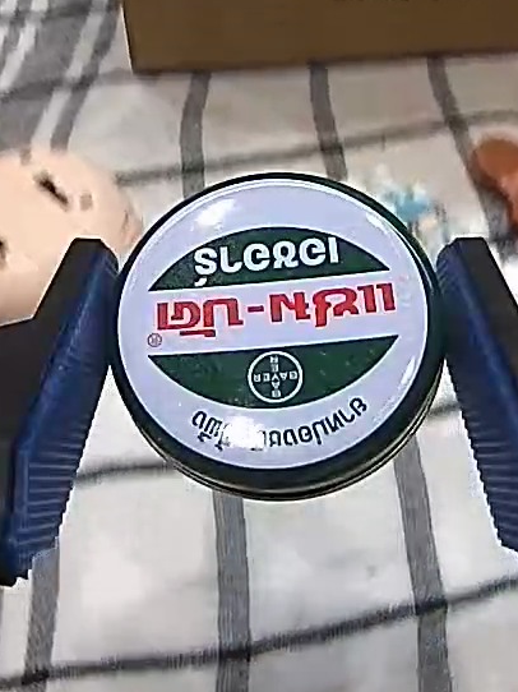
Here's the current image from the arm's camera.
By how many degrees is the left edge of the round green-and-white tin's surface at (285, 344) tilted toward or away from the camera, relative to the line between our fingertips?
6° away.
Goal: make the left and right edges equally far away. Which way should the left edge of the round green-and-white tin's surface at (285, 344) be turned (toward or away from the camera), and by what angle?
Turn it 5° toward the camera.
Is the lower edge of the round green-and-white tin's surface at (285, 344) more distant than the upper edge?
Nope.
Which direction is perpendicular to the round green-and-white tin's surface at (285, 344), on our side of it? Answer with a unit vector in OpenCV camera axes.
[-0.11, -0.27, -0.96]
